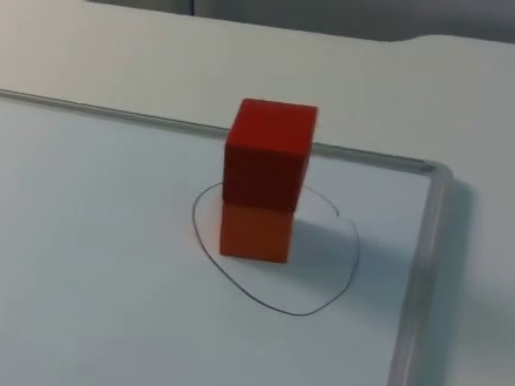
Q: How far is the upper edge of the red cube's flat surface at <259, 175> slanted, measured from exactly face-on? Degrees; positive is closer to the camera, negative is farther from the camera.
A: 39
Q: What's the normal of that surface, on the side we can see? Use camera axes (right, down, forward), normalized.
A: [-0.14, 0.64, -0.75]
